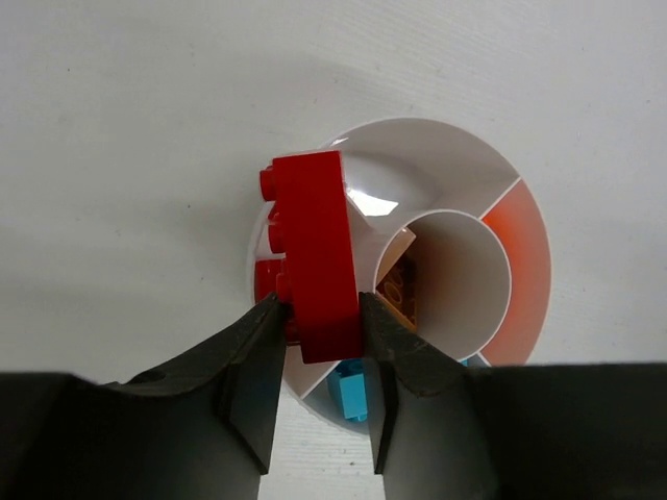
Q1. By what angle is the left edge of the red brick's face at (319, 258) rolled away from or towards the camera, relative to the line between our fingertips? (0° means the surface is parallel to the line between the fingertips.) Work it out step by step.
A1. Normal (right, down, forward): [0.01, 0.22, -0.98]
Line between the fingertips: [1.00, -0.01, -0.01]
Result: 1° towards the camera.

